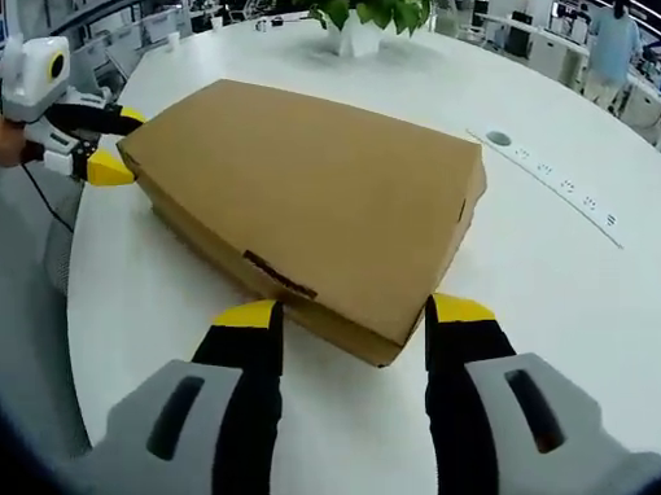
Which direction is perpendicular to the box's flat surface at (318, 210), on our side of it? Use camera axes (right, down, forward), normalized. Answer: [-0.07, -0.55, -0.83]
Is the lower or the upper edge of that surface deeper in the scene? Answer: upper
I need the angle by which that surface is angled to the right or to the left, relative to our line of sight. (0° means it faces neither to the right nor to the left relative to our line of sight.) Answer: 8° left
